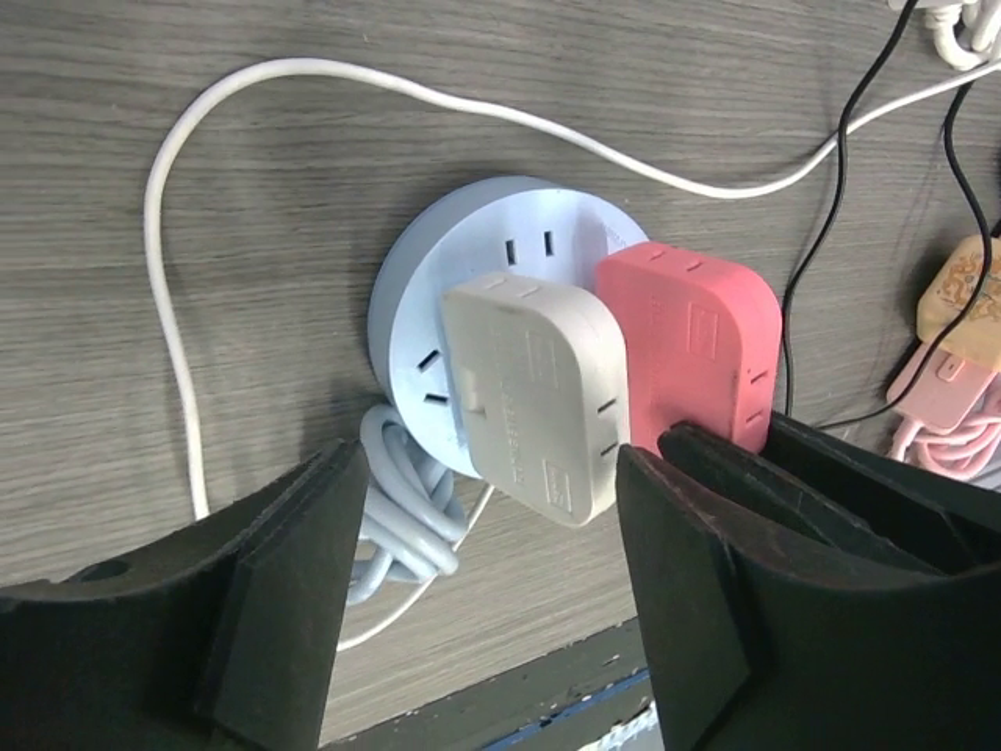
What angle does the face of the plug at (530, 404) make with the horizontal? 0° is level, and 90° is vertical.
77 degrees.
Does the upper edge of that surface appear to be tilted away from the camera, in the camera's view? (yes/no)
No.
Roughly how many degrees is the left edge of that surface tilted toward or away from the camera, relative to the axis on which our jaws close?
Away by 48 degrees.
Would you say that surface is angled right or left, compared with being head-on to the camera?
Left.
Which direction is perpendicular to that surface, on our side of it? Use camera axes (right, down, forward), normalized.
[-0.73, 0.39, -0.55]
